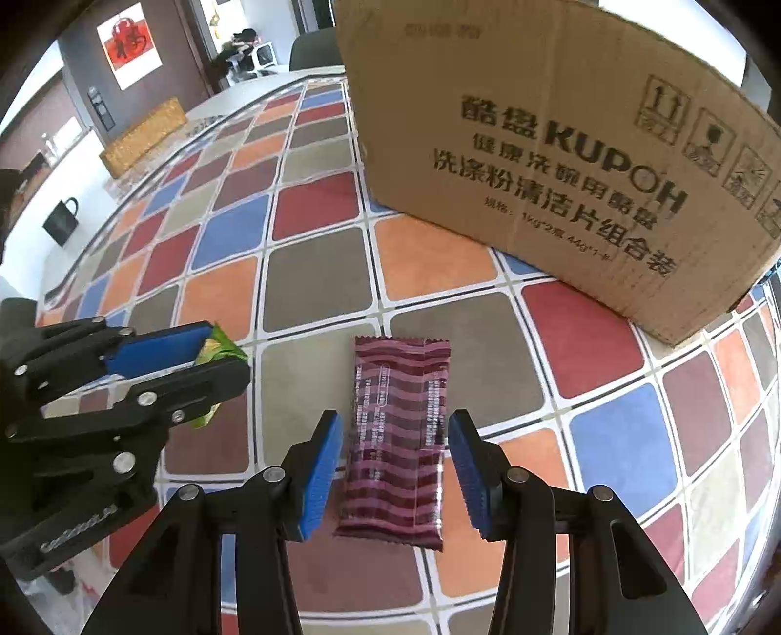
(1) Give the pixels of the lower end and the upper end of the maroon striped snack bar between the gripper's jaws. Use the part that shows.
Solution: [389, 549] and [403, 338]
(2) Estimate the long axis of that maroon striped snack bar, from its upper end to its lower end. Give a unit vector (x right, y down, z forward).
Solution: x=-0.07, y=0.86, z=-0.50
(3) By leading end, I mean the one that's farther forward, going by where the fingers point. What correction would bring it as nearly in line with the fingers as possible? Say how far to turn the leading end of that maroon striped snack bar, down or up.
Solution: turn it 48 deg down
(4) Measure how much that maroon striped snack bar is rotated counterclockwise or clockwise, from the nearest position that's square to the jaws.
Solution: 5 deg clockwise
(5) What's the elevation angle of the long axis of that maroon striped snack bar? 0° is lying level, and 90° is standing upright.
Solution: 1 deg
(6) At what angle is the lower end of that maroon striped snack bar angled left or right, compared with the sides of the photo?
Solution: 4 deg left
